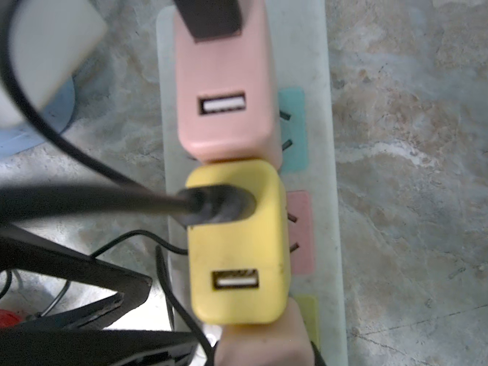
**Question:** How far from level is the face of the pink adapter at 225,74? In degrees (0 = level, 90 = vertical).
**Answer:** 2 degrees

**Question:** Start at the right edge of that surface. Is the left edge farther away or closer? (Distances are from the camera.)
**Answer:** farther away

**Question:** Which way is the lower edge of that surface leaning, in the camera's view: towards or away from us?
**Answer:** towards us

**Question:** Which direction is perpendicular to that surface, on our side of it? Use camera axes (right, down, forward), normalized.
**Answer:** (-0.10, -0.10, -0.99)

